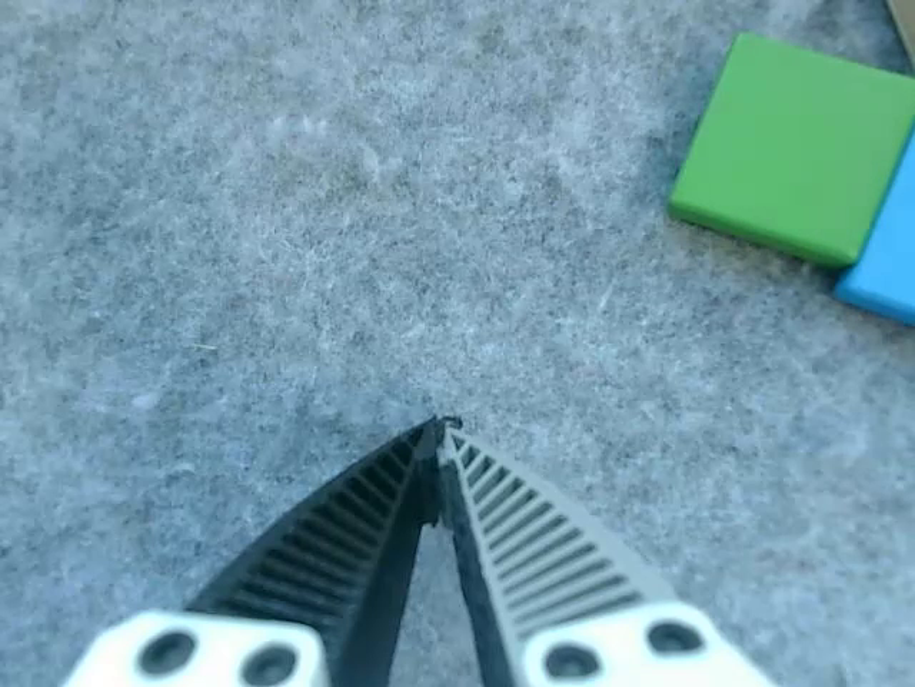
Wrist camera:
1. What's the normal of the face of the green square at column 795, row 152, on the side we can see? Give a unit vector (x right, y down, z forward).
x=-0.16, y=-0.07, z=-0.98
